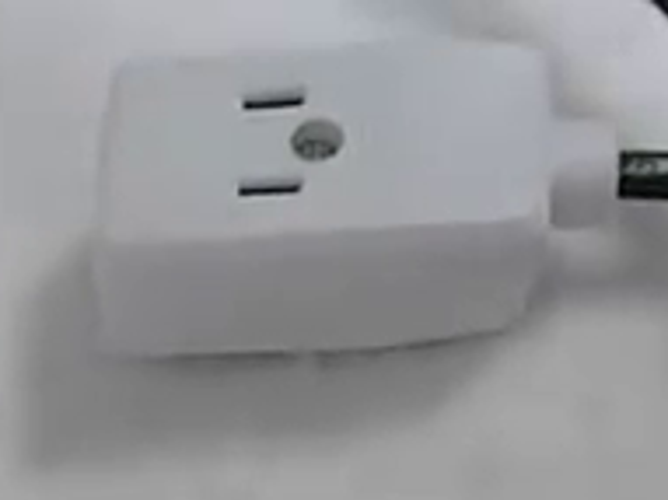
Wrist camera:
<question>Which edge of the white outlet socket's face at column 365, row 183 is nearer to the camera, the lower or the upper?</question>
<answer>Lower</answer>
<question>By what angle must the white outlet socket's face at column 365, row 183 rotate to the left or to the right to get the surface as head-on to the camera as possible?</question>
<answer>0 degrees</answer>
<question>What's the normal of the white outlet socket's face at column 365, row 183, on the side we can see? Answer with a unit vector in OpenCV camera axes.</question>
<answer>x=-0.01, y=-0.60, z=-0.80</answer>
